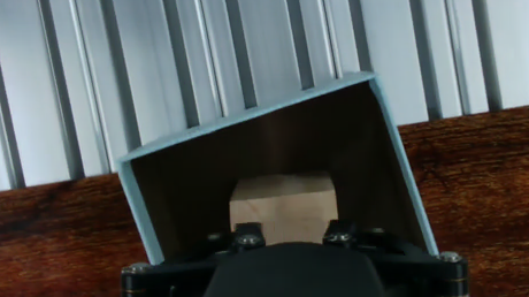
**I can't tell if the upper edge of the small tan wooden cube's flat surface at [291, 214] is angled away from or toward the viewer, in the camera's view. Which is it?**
toward the viewer

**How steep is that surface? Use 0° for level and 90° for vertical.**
1 degree

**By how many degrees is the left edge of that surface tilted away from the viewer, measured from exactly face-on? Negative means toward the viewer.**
1

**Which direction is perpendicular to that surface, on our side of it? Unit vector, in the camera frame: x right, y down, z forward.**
x=-0.06, y=0.13, z=-0.99

